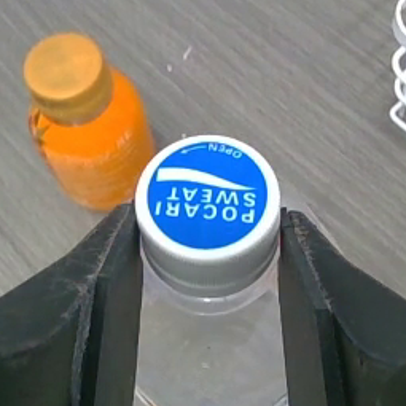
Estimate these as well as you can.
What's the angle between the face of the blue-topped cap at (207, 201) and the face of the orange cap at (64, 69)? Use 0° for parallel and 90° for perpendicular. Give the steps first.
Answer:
Normal (right, down, forward): x=-0.05, y=-0.44, z=-0.90
Other normal: x=-0.07, y=-0.34, z=-0.94
Result: 6°
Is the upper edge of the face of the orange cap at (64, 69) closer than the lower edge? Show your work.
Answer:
Normal (right, down, forward): x=-0.07, y=-0.34, z=-0.94
Result: nope
